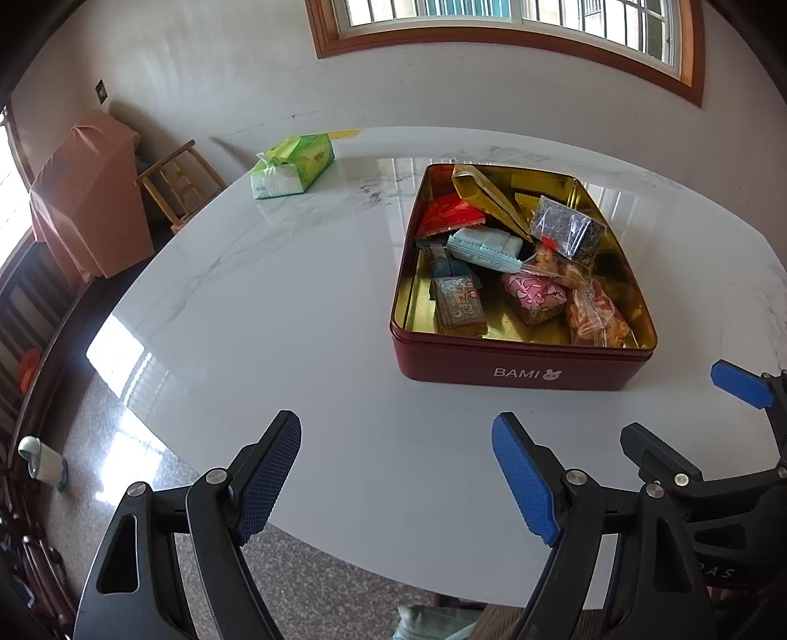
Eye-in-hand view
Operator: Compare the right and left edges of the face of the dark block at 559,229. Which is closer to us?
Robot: right
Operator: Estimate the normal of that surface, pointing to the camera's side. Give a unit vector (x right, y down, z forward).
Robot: [-0.94, -0.12, -0.33]
